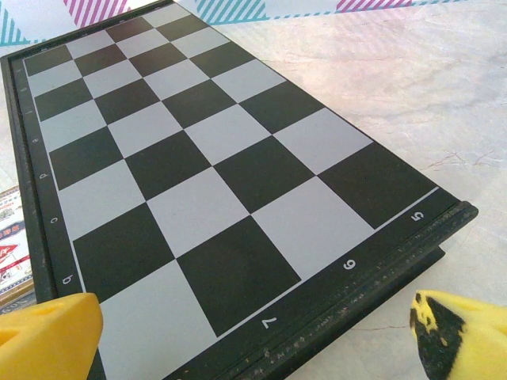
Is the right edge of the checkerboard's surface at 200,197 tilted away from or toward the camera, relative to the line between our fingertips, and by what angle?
toward the camera by 6°
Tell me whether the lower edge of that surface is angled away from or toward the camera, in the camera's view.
toward the camera
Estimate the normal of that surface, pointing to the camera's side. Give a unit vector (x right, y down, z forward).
[-0.12, -0.62, -0.77]
